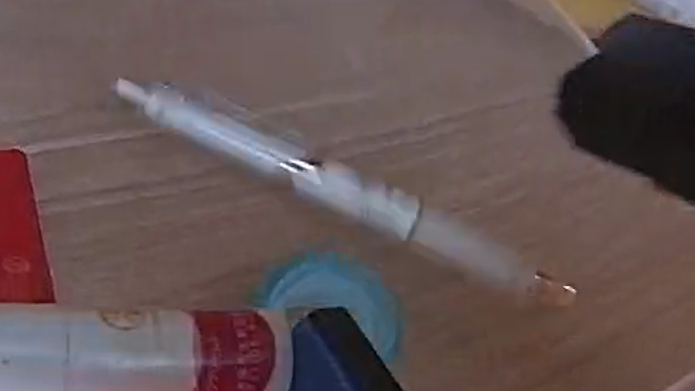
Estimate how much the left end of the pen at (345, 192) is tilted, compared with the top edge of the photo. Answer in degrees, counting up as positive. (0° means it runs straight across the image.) 25
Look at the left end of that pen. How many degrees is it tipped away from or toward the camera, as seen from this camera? Toward by 15 degrees
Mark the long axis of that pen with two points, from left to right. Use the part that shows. (114, 84) and (572, 302)
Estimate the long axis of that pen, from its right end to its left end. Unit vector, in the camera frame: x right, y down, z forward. [-0.88, -0.41, -0.25]
